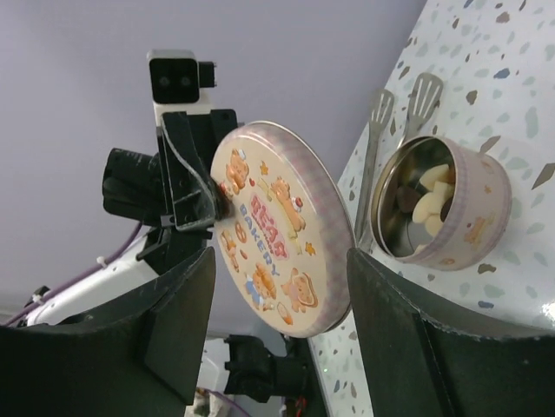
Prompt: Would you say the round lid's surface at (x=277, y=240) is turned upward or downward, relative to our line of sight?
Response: down

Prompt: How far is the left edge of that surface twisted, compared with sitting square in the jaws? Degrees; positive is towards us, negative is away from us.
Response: -52

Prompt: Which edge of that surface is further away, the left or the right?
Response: left

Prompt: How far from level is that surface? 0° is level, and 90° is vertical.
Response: 33 deg

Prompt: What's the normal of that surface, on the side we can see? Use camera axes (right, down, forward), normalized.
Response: x=-0.80, y=0.25, z=-0.55

